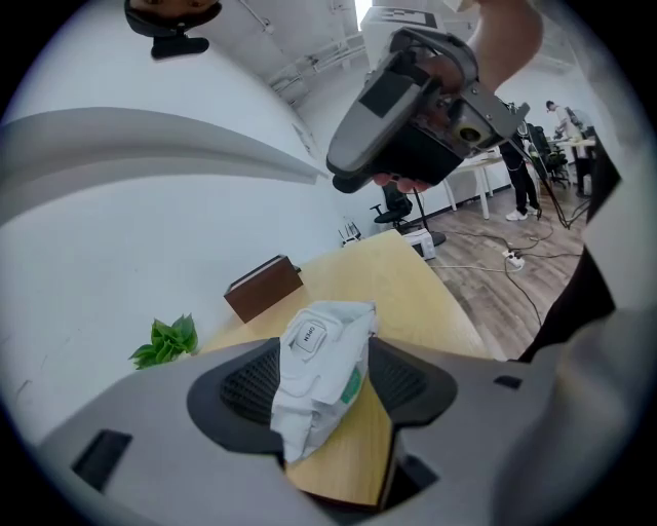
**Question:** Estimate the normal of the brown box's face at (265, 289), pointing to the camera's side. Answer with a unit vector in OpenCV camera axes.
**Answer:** (0.45, 0.06, -0.89)

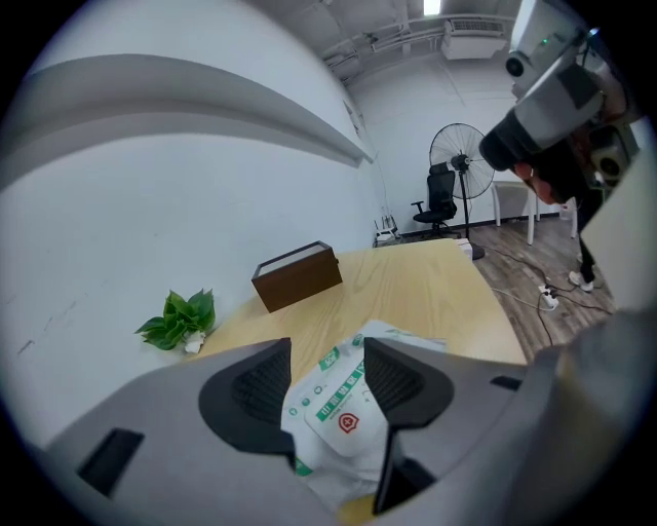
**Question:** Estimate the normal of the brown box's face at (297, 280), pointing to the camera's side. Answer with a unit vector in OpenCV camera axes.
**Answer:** (0.29, 0.23, -0.93)

